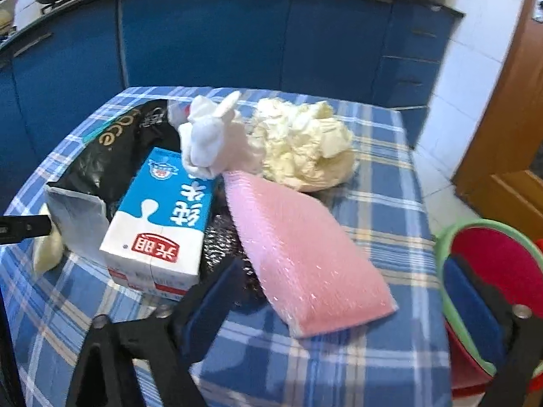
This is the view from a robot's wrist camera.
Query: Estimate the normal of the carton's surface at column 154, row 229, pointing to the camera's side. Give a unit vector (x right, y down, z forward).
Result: x=0.27, y=-0.73, z=-0.63
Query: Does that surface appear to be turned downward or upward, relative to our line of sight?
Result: up
